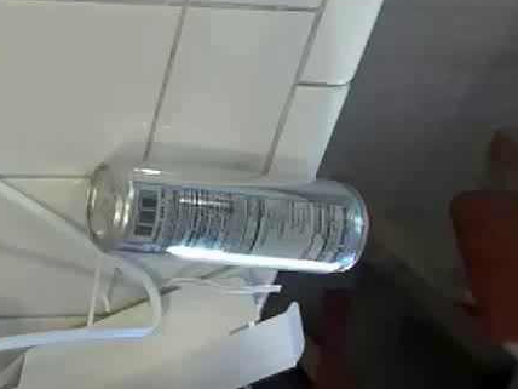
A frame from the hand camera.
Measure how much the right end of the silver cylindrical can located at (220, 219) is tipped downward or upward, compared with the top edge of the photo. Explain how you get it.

Ends: right (366, 237); left (87, 203)
Result: down by 7 degrees

